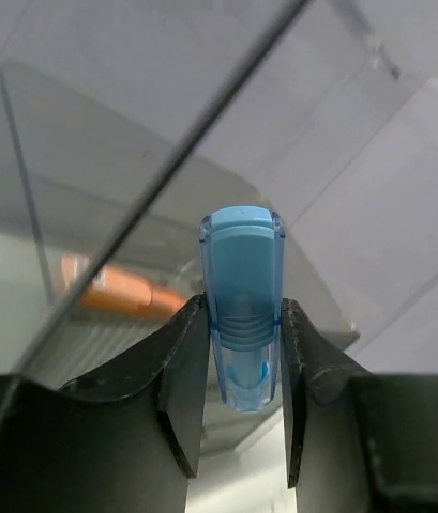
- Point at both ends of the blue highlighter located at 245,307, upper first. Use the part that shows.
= 242,206 and 247,412
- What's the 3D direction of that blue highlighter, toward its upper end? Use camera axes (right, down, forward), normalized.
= [-0.05, -0.87, -0.50]
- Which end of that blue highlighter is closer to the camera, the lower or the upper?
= upper
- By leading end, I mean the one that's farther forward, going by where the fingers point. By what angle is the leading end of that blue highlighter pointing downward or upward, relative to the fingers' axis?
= up by 70°
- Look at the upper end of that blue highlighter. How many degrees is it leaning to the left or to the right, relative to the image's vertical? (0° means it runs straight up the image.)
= left by 1°
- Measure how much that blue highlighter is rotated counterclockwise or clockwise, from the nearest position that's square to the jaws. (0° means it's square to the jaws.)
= 0°
